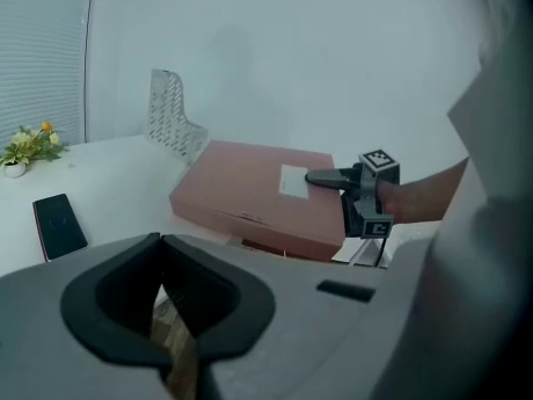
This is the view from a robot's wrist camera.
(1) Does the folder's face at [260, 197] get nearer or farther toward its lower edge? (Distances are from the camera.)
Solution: nearer
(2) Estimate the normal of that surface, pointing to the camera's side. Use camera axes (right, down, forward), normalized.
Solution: x=0.20, y=-0.61, z=-0.76
